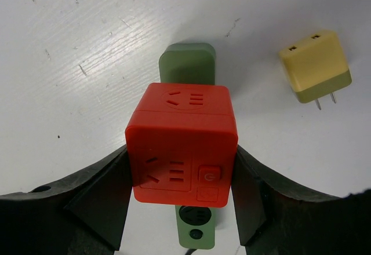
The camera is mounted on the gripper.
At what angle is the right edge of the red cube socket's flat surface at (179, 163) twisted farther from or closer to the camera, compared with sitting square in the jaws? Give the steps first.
Normal (right, down, forward): [-0.09, 0.44, -0.89]
Line between the fingertips: [1.00, 0.00, -0.03]
Result: 4° closer to the camera
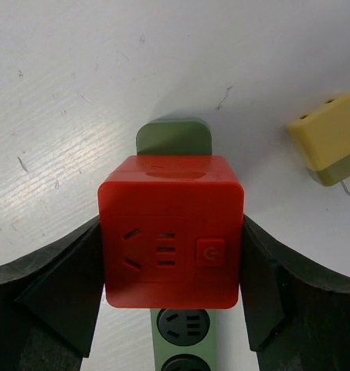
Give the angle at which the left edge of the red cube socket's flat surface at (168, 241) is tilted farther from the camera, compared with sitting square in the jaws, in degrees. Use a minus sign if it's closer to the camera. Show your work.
Normal (right, down, forward): [-0.04, 0.26, -0.96]
Line between the fingertips: [1.00, 0.00, -0.04]
Result: 0
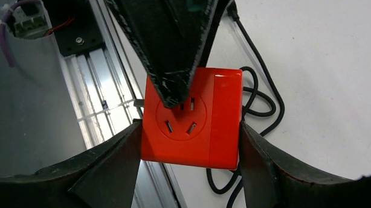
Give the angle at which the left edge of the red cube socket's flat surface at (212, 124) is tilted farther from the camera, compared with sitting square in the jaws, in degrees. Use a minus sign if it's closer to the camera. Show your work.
Normal (right, down, forward): [-0.16, -0.04, -0.99]
Line between the fingertips: [1.00, 0.00, -0.07]
Result: 5
